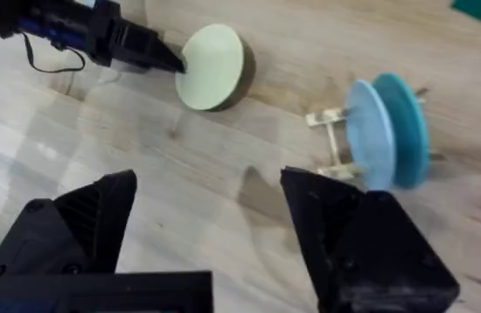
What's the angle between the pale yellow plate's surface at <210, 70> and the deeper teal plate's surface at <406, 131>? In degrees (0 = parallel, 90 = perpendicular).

65 degrees

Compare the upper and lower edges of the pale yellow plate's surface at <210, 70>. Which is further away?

Upper

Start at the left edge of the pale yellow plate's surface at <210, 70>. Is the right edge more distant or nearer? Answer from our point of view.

Nearer

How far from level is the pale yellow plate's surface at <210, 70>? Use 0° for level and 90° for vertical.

14 degrees

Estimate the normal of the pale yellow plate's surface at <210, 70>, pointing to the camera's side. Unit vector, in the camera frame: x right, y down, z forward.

x=-0.42, y=-0.09, z=-0.90

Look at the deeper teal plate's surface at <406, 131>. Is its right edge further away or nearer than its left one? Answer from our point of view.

Nearer

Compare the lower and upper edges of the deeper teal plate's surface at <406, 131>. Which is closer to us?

Upper

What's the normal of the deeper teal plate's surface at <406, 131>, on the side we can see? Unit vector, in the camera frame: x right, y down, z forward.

x=-0.99, y=0.15, z=-0.02

